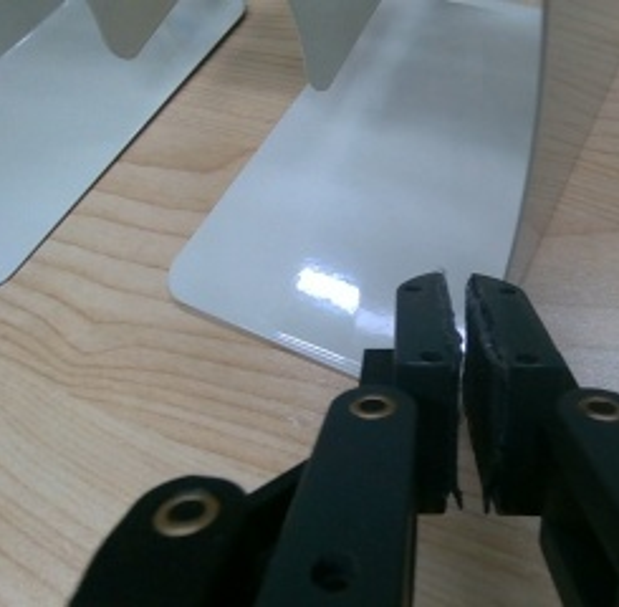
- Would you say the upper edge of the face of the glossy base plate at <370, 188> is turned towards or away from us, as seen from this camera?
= Away
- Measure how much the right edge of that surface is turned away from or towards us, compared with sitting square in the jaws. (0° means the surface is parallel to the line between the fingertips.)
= 8° towards
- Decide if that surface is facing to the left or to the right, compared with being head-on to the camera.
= Left
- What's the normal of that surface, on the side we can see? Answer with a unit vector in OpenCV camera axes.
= (-0.28, -0.49, -0.83)
